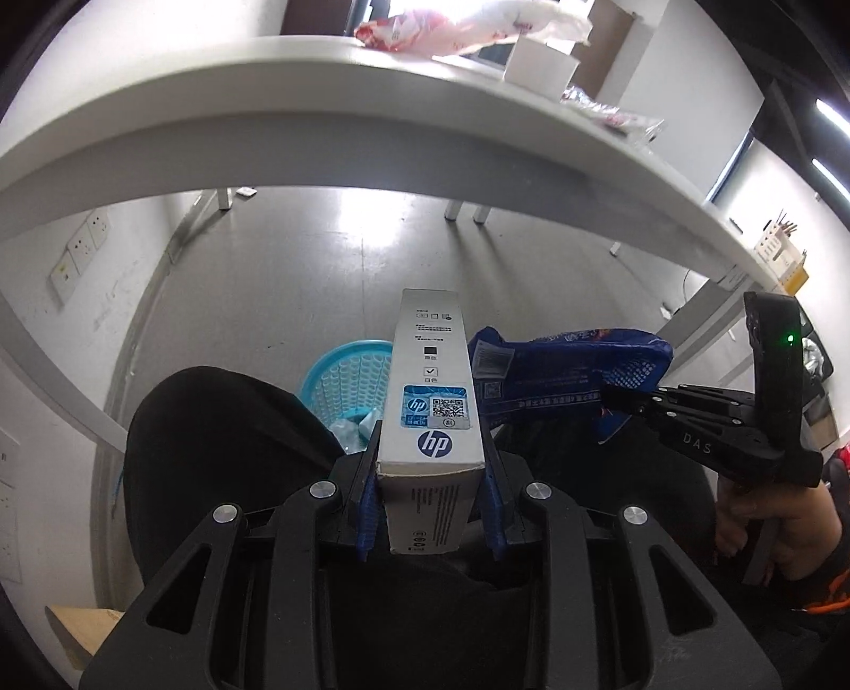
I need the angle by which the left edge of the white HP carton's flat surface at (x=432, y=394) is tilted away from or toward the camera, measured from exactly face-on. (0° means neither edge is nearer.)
3° toward the camera
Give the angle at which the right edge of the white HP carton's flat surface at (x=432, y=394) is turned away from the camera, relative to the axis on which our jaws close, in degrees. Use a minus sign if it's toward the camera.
1
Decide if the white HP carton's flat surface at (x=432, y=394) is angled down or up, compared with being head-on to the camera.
up
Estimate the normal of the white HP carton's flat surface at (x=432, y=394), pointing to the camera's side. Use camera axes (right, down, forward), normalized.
x=0.02, y=-0.77, z=-0.64
